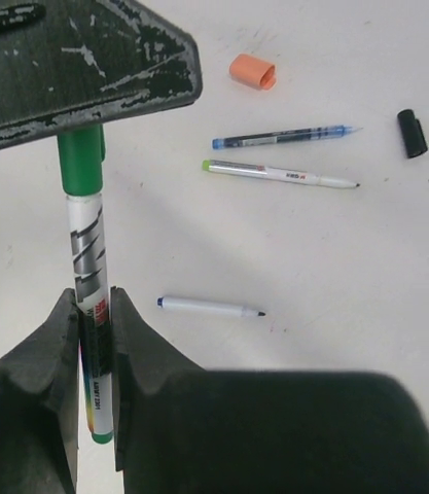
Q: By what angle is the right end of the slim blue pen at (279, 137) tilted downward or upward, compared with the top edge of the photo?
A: 6 deg up
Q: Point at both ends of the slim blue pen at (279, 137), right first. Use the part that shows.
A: (356, 129) and (212, 145)
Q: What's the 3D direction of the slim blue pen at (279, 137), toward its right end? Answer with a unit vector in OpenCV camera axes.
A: (0.99, -0.01, -0.16)
